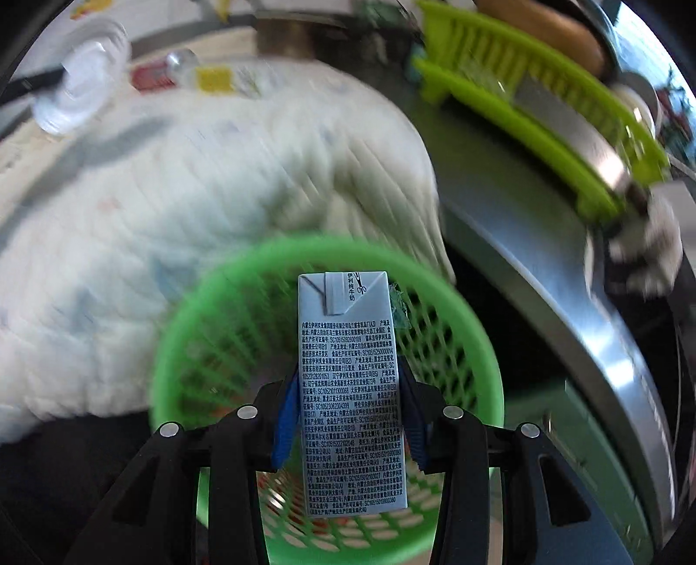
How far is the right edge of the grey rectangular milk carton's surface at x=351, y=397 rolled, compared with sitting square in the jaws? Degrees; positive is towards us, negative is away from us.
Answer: -3
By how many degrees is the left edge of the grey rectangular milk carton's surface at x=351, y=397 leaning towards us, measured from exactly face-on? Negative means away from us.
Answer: 4
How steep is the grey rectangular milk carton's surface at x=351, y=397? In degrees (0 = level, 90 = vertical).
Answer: 10 degrees.
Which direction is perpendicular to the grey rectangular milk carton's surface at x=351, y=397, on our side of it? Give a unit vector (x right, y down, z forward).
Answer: [0.06, -0.41, -0.91]
